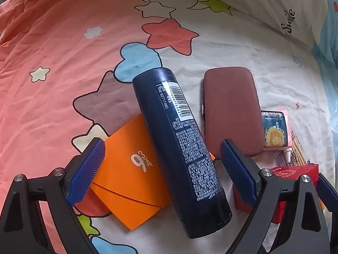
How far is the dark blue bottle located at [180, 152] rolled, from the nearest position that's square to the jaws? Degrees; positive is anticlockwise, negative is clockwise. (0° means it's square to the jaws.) 25
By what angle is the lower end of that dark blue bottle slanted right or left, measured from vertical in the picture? 21° right
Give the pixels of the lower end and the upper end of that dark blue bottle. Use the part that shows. [212, 233] and [148, 69]
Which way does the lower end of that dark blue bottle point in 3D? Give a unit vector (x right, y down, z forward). [0.36, 0.92, -0.17]
